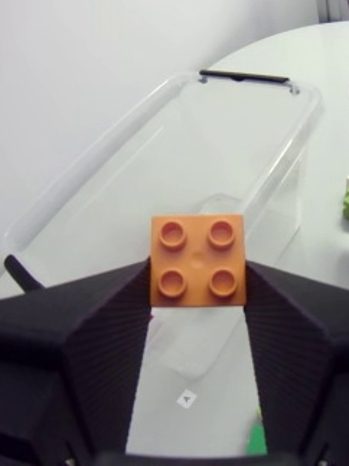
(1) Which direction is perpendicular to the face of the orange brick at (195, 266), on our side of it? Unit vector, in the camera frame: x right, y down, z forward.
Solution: [-0.06, -0.18, -0.98]
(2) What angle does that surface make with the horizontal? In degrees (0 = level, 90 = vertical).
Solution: 31°.
